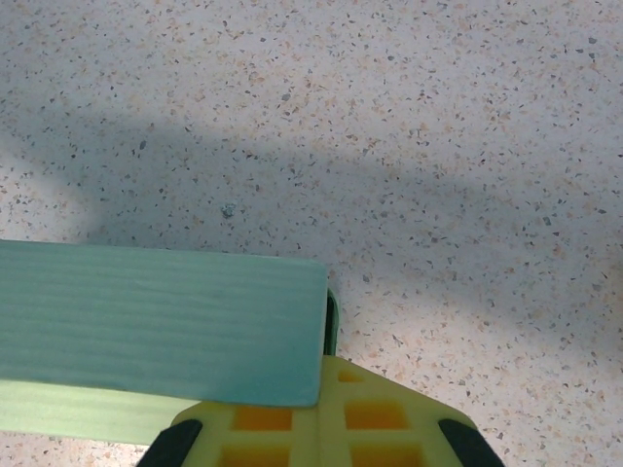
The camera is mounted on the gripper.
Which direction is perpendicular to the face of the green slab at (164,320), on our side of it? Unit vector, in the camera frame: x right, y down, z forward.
[0.01, -0.69, -0.72]
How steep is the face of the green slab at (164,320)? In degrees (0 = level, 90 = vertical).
35°.
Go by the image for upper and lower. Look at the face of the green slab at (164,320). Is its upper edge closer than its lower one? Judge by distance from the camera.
No.
